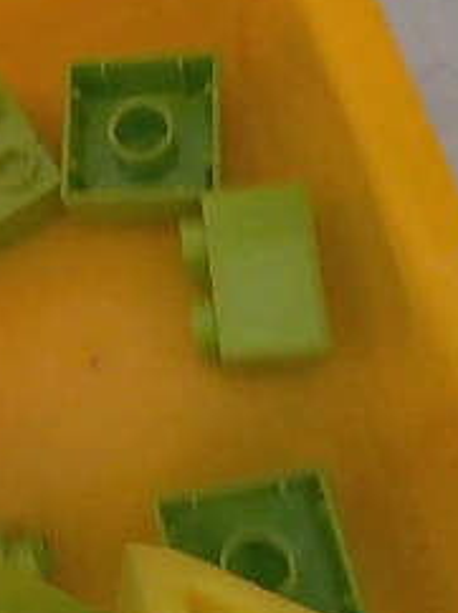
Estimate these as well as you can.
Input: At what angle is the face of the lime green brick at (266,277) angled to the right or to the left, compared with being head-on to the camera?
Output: Right by 3°
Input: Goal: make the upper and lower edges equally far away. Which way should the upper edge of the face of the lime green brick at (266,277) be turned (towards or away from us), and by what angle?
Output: Turn it towards us by 11°
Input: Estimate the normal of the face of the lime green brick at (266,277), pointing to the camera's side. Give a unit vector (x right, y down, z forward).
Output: [0.02, -0.16, -0.99]
